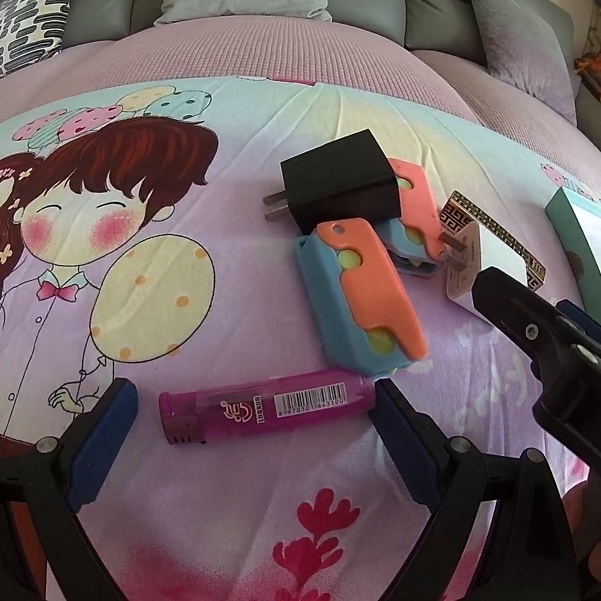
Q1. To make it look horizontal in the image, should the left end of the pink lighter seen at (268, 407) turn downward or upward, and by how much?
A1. Turn it 10 degrees upward.

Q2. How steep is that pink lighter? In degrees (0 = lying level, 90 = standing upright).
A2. 3 degrees.

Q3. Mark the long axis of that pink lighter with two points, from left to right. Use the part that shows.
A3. (160, 420) and (373, 384)

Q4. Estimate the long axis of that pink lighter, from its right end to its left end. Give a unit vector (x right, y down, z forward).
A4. (-0.97, 0.16, -0.19)

